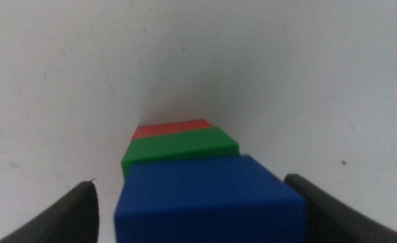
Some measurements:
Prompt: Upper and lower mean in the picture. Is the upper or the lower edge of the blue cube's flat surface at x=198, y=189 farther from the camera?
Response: upper

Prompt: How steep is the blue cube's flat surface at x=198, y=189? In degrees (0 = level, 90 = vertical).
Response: 87 deg

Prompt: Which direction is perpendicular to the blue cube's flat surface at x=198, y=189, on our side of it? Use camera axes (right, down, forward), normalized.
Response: (-0.01, -0.98, -0.19)

